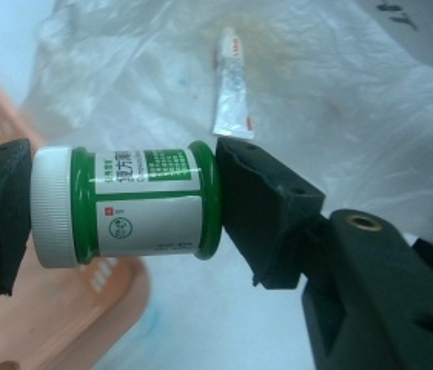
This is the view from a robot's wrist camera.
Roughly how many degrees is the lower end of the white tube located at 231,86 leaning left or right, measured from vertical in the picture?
Right by 1 degree
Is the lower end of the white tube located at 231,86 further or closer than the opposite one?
Closer
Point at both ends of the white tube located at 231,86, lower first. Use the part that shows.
232,140 and 229,27
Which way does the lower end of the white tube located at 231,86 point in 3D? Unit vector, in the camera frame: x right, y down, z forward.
(0.00, 0.91, -0.41)
